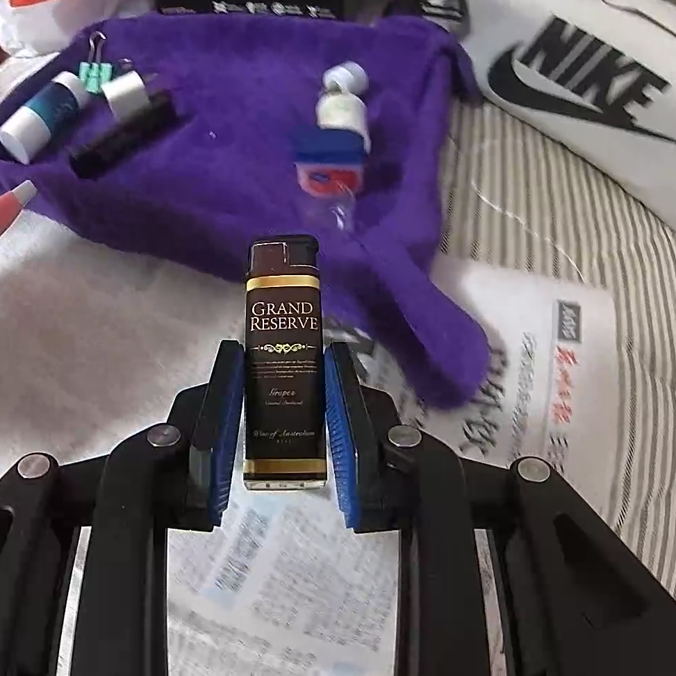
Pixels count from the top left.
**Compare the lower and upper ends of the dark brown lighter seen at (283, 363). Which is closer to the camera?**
Lower

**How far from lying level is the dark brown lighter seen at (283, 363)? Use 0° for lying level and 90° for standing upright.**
8 degrees

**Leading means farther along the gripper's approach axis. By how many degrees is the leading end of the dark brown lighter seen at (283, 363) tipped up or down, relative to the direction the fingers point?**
45 degrees up

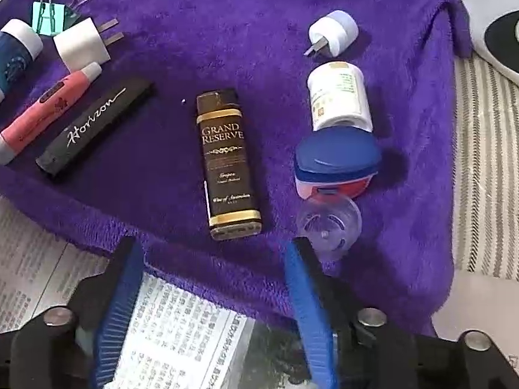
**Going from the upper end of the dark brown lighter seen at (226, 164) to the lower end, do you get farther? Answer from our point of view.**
No

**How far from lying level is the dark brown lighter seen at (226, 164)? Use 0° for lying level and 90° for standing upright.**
1 degree

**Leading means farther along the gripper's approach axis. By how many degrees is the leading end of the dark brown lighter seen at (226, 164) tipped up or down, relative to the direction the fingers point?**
44 degrees up

